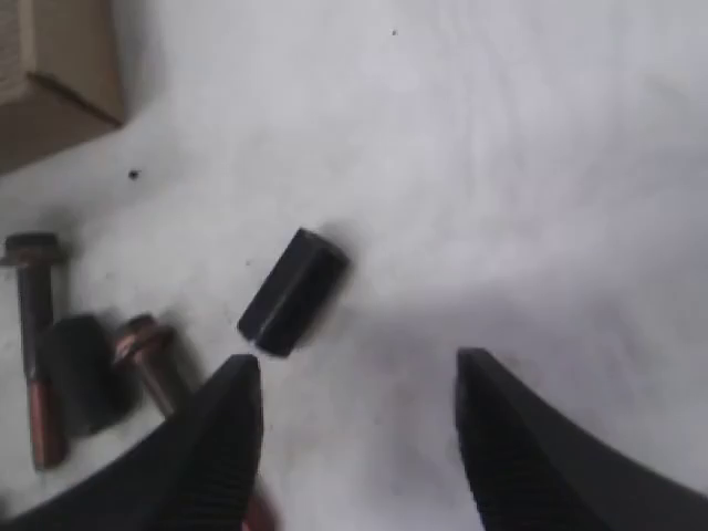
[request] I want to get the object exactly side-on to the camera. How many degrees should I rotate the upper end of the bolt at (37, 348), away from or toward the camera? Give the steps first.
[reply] Ends: upper (28, 233); lower (46, 469)
Axis, lower to upper (right, down, forward): x=-0.15, y=-0.99, z=0.08
Result: Turn it toward the camera by 1 degree.
